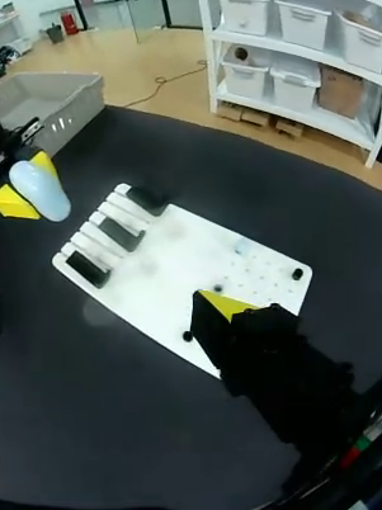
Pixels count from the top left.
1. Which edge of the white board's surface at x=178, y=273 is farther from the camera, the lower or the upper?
The upper edge
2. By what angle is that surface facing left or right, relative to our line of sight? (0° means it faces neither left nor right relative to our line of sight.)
Left by 2°
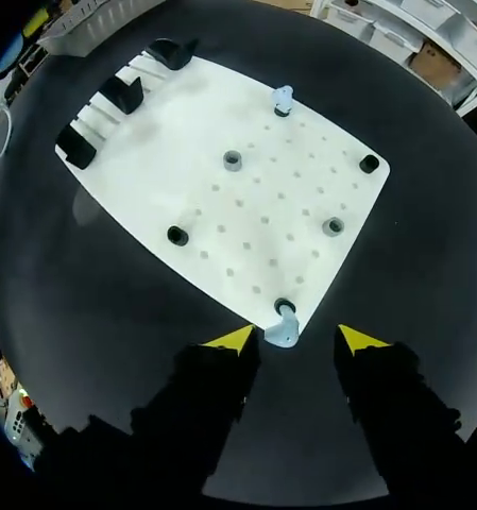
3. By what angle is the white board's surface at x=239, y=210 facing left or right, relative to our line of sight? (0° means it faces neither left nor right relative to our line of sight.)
Left by 3°
